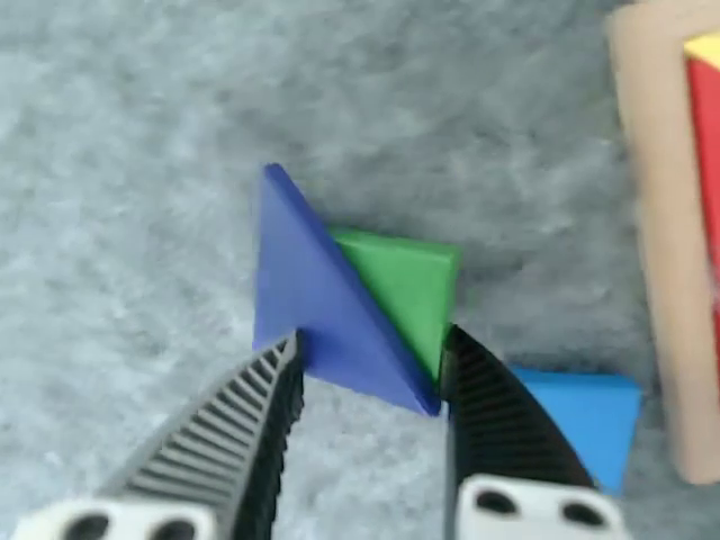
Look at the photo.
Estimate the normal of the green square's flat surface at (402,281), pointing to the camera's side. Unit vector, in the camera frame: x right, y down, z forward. [-0.38, 0.29, -0.88]
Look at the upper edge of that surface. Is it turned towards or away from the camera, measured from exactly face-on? Towards
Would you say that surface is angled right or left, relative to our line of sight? Left
